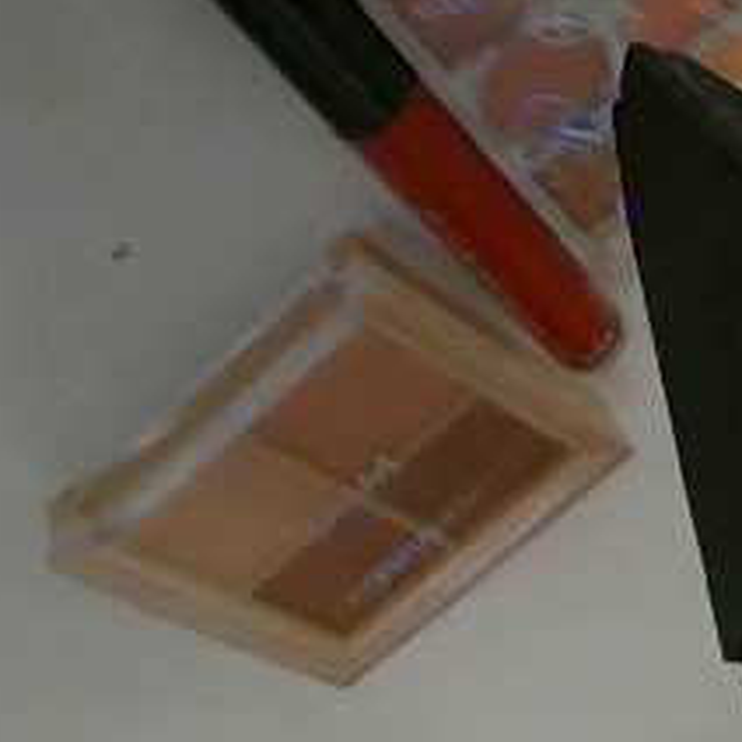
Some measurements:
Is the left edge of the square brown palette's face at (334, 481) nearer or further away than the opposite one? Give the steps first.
Normal (right, down, forward): [0.26, 0.70, -0.67]
Result: Nearer.
